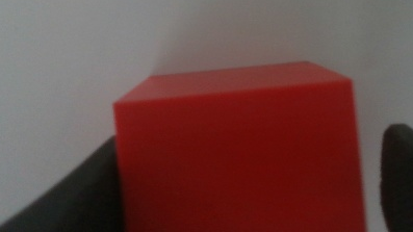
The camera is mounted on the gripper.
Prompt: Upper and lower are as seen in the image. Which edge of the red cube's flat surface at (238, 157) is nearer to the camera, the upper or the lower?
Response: Upper

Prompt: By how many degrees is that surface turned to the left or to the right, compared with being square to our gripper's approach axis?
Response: Right by 5 degrees

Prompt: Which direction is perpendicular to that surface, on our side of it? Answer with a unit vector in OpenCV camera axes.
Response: x=-0.01, y=0.20, z=-0.98

